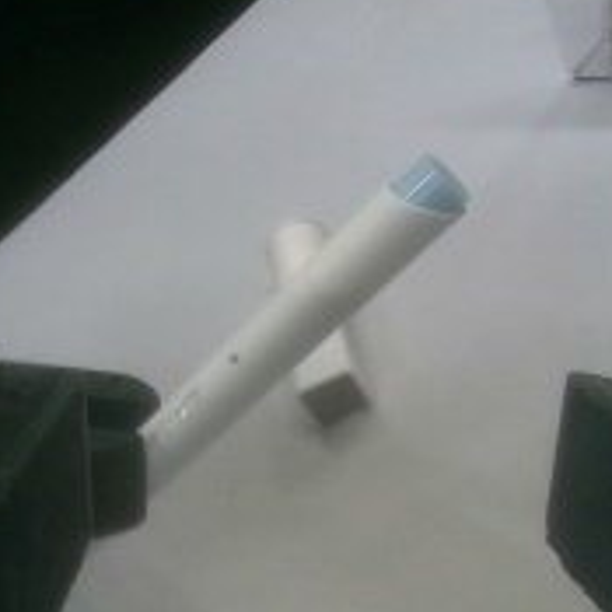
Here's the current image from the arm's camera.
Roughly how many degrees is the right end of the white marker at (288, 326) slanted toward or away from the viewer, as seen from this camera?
toward the viewer by 20 degrees
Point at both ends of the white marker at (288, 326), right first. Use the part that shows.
(447, 171) and (135, 474)
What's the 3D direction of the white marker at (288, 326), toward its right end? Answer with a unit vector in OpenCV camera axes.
(0.69, -0.67, -0.28)
